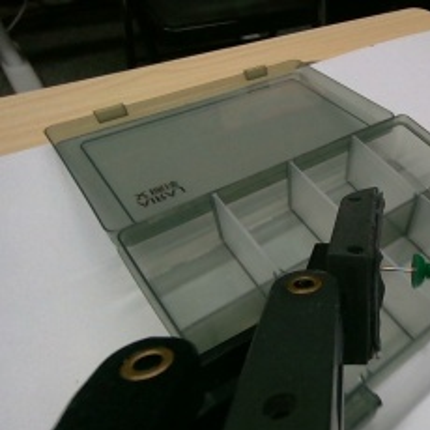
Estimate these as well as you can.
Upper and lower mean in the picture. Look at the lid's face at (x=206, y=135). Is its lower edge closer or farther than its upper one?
closer

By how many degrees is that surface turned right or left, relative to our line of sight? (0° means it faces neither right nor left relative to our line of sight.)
8° left

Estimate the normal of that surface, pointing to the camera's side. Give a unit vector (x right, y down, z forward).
x=-0.11, y=-0.66, z=-0.75

